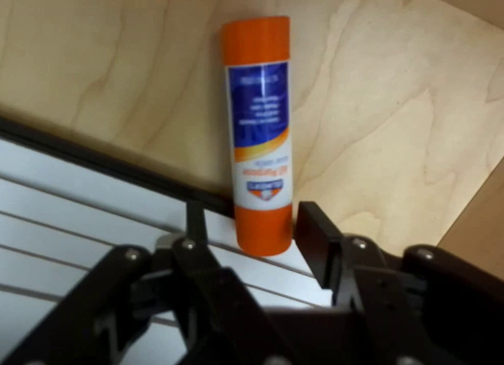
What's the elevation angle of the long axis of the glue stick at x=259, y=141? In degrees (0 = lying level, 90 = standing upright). 4°
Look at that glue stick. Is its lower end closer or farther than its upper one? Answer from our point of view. farther
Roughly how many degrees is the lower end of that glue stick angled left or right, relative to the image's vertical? right by 4°
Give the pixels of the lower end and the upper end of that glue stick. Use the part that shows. x=267, y=256 and x=251, y=18
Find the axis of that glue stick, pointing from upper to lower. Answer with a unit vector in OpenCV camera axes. [0.07, 0.92, 0.39]
